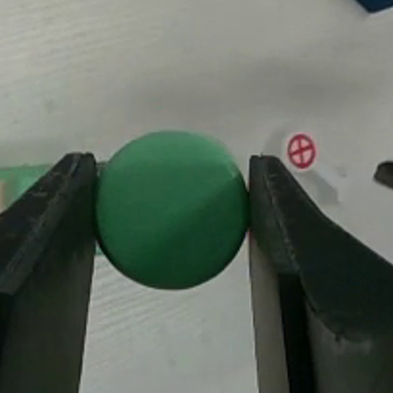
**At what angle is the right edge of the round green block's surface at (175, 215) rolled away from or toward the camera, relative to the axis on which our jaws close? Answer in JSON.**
{"direction": "none", "degrees": 0}

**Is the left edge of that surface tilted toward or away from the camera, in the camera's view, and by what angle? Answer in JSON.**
{"direction": "away", "degrees": 1}

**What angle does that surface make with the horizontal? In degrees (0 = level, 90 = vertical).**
29°.

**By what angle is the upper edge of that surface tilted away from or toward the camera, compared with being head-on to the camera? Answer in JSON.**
{"direction": "toward", "degrees": 6}

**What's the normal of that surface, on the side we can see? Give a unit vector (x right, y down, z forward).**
x=0.01, y=0.08, z=-1.00

